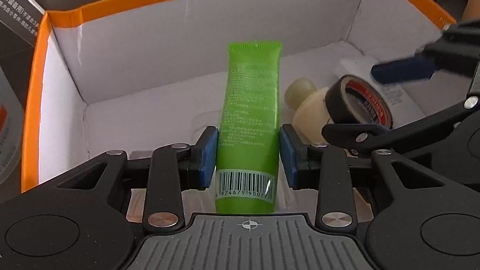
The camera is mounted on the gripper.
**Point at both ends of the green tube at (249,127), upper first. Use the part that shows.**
(254,39) and (244,215)

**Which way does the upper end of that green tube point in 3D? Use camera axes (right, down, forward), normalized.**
x=0.06, y=-0.84, z=0.53

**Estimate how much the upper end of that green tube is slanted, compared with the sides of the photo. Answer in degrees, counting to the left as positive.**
-3

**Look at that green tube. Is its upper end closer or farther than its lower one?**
Farther.

